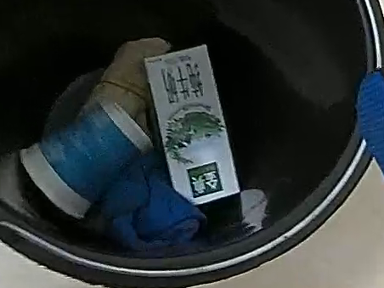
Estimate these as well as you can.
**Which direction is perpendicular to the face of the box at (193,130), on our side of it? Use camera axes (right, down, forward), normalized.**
[0.20, 0.11, -0.97]

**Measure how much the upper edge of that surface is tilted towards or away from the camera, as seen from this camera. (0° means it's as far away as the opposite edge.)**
Towards the camera by 5°

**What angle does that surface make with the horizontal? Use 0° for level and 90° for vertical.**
21°

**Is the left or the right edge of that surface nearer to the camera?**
The left edge

